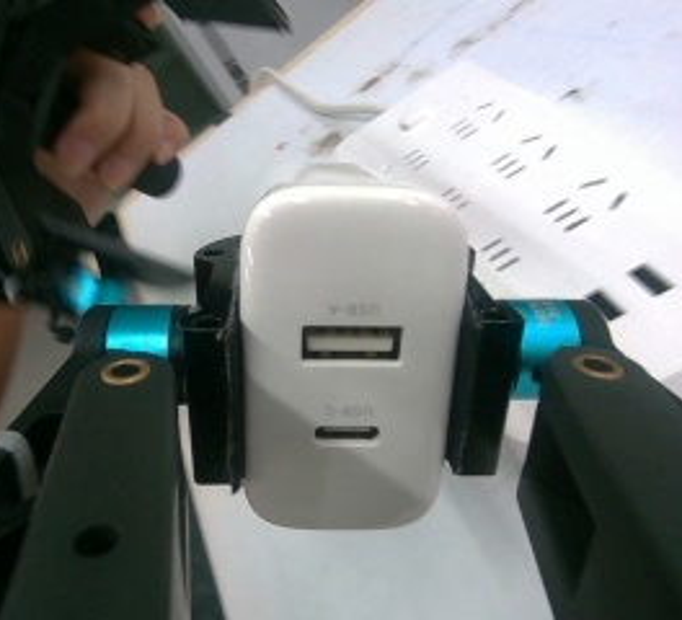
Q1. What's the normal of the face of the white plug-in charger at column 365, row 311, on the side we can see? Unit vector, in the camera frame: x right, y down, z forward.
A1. [0.07, 0.27, -0.96]

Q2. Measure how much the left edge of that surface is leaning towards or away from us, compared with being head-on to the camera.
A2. 7° towards

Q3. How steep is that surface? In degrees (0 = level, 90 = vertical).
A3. 66°

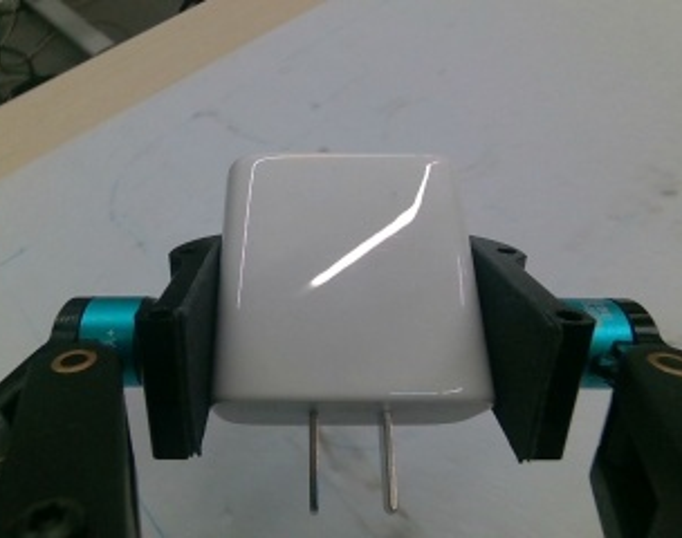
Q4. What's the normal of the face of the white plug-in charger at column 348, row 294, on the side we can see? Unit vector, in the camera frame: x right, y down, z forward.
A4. [0.06, -0.37, -0.93]

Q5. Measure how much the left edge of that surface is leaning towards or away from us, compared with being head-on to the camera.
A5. 5° towards

